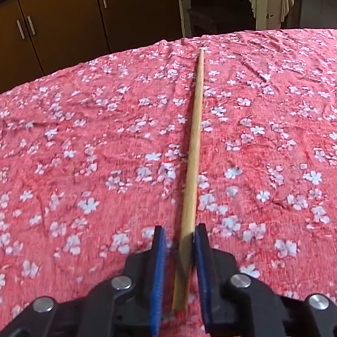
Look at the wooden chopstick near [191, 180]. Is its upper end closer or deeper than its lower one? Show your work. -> Ends: upper [202, 48]; lower [179, 311]
Axis, lower to upper (right, down, forward): [0.13, -0.76, 0.64]
Result: deeper
